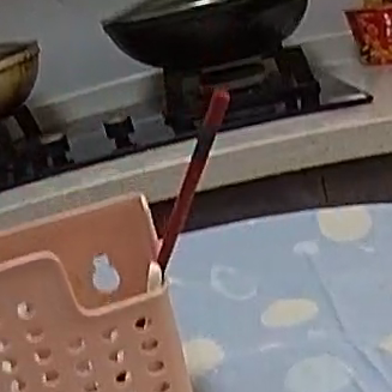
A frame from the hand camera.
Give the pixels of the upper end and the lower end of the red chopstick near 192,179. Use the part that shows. 225,88 and 158,270
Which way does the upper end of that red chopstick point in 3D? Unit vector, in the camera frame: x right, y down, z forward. (0.31, -0.84, -0.45)
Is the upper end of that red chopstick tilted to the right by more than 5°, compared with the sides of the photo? Yep
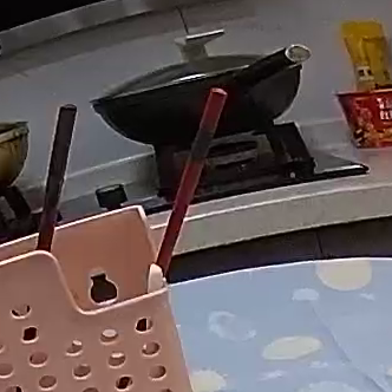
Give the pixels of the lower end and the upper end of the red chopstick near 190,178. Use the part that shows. 158,271 and 221,87
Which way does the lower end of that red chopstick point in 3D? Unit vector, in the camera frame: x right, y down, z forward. (-0.31, 0.90, 0.32)
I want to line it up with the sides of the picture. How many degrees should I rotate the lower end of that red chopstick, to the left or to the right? Turn it 19° right
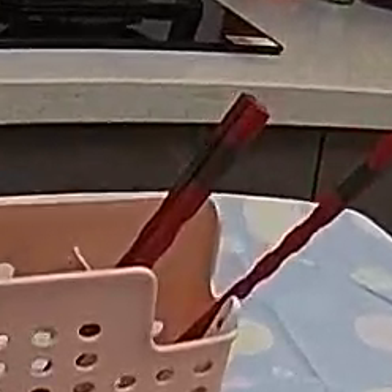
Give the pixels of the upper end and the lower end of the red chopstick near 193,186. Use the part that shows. 257,100 and 129,273
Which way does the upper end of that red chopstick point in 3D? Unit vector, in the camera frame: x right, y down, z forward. (0.58, -0.77, -0.26)
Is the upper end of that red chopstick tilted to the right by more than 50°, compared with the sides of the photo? Nope
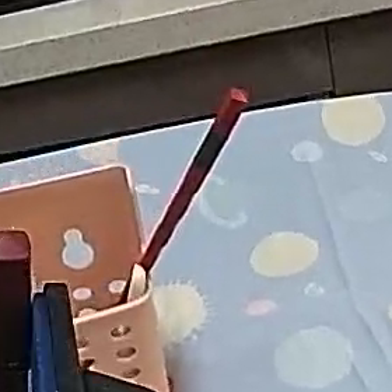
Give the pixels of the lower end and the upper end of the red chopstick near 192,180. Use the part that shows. 140,270 and 242,89
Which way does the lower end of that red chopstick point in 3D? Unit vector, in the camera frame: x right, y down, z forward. (-0.39, 0.67, 0.63)
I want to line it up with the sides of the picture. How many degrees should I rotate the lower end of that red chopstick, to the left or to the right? Turn it 29° right
